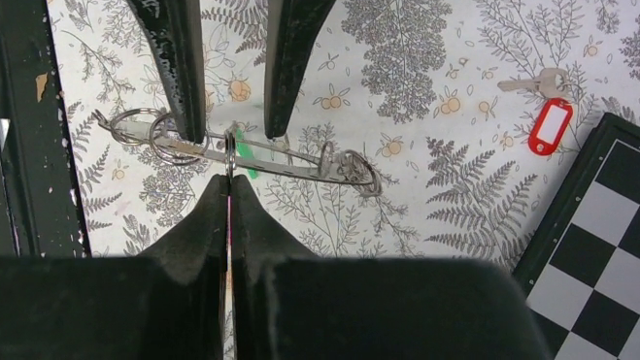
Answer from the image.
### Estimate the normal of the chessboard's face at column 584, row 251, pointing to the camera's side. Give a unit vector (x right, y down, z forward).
x=0.11, y=0.05, z=-0.99

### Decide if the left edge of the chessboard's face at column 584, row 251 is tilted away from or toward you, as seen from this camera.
toward

